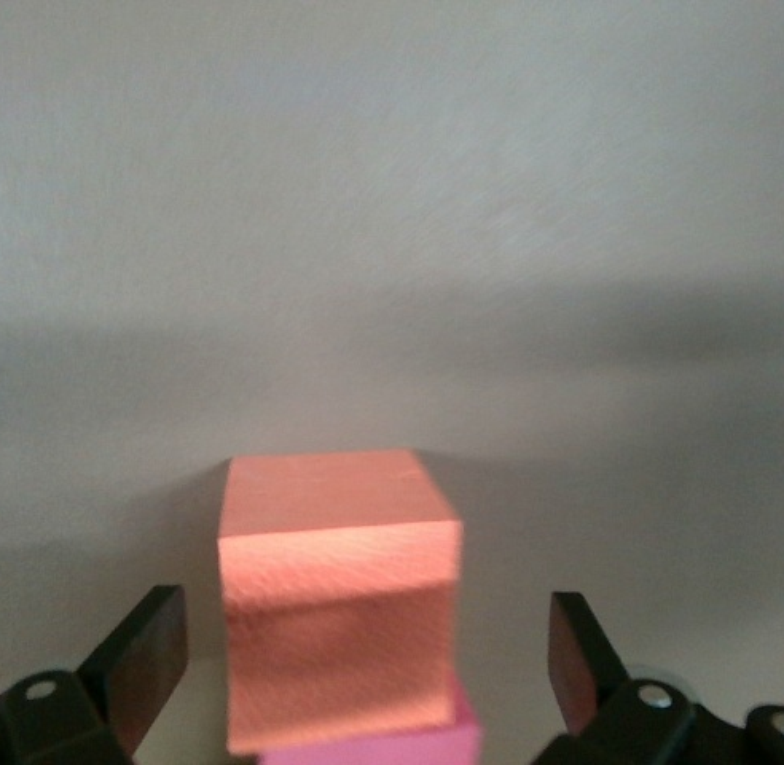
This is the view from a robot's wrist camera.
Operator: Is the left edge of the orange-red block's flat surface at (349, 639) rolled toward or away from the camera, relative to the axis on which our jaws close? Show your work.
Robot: Normal (right, down, forward): x=0.18, y=0.17, z=-0.97
Line between the fingertips: x=1.00, y=-0.02, z=-0.03
Result: toward
